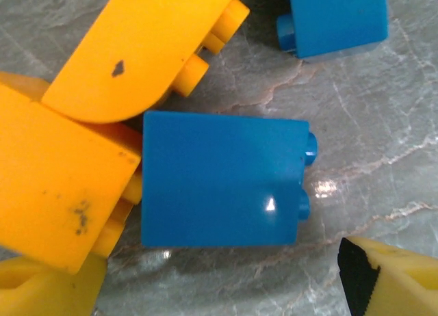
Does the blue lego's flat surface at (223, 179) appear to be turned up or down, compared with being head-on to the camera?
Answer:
down
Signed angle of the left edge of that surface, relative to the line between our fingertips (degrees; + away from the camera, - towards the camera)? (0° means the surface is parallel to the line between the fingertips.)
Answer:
-10
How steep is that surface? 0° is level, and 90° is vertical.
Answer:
1 deg
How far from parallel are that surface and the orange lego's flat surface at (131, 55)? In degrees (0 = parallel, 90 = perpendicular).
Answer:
1 deg
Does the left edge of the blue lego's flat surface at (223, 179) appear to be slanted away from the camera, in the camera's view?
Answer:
no
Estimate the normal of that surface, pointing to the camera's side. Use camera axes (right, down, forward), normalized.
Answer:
[0.16, 0.20, -0.97]
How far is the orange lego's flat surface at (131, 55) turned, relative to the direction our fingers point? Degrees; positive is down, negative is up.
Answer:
-14
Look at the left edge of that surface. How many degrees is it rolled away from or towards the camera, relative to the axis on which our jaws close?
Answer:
towards the camera by 10 deg
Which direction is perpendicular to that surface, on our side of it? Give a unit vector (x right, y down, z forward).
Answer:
[0.16, 0.21, -0.96]
